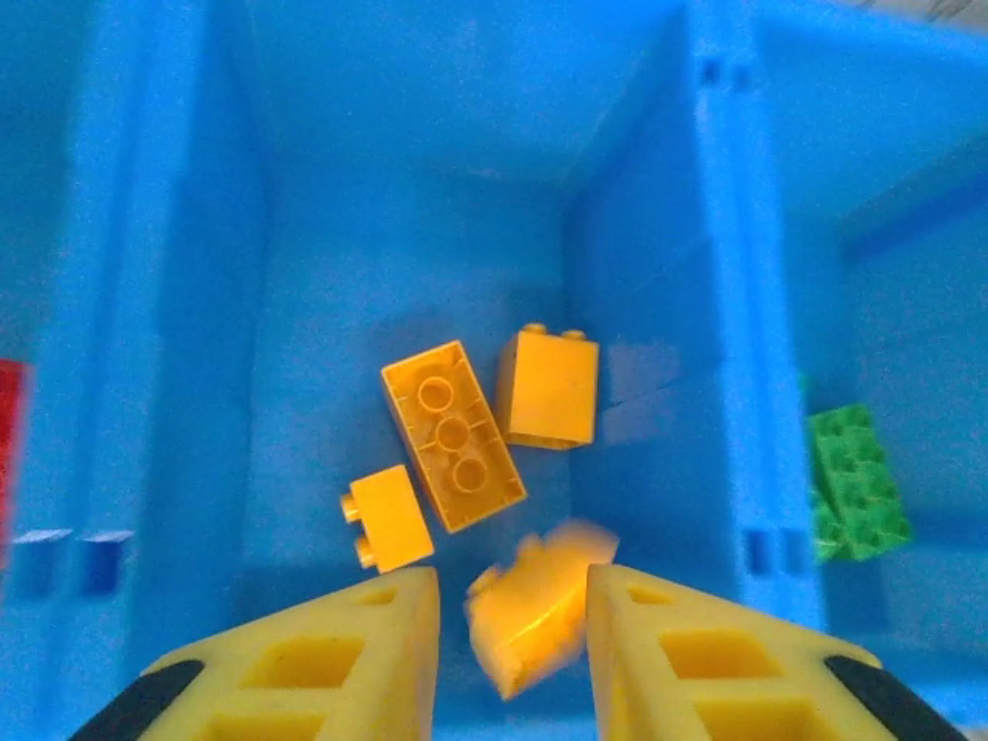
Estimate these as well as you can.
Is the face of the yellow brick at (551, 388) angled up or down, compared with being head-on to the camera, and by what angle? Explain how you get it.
Normal (right, down, forward): [0.23, -0.22, -0.95]
Result: Up by 11°
